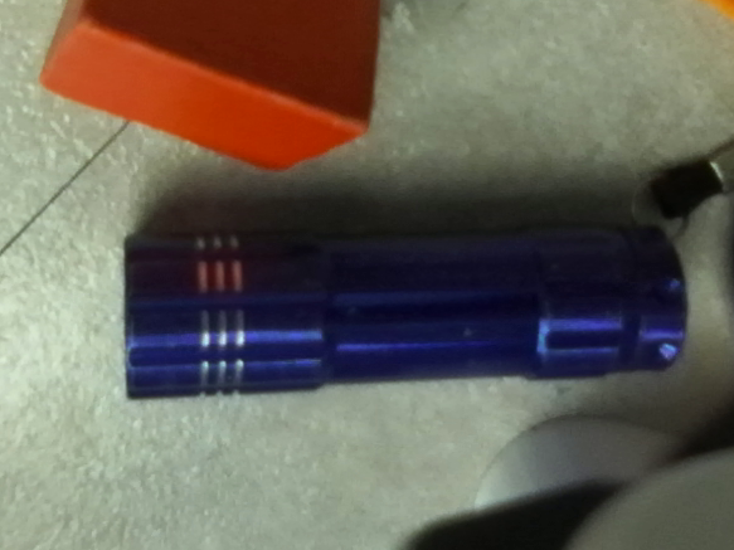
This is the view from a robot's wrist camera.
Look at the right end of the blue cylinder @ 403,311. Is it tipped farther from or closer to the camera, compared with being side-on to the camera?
Farther from the camera.

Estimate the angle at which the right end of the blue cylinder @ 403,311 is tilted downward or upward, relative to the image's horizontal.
2° upward.

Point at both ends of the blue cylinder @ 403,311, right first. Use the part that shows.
685,299 and 124,323

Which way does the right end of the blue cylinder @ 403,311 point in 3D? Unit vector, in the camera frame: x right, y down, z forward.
x=0.98, y=-0.04, z=0.20

